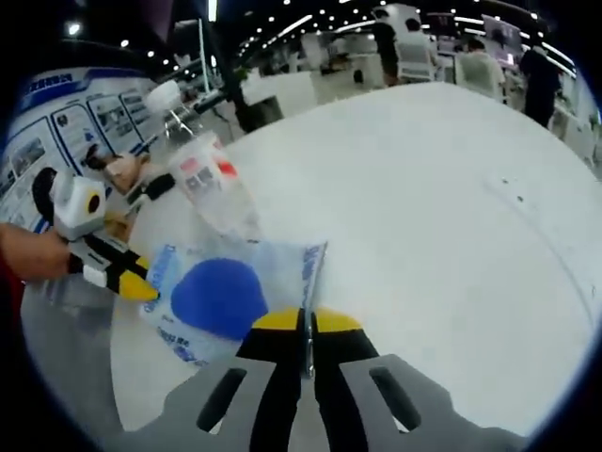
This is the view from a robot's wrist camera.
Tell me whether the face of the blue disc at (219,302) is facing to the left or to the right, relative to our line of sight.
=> to the left
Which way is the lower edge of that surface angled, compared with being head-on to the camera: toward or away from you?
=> toward me
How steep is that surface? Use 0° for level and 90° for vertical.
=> 6°
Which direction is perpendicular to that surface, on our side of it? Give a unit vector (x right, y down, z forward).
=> x=-0.27, y=-0.57, z=-0.78
